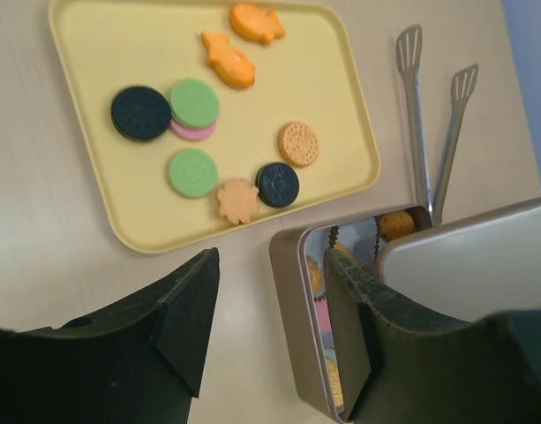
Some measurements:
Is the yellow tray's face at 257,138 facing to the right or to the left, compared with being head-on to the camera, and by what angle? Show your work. Normal (right, down, forward): (0.48, -0.10, -0.87)
Result: Right by 28 degrees.
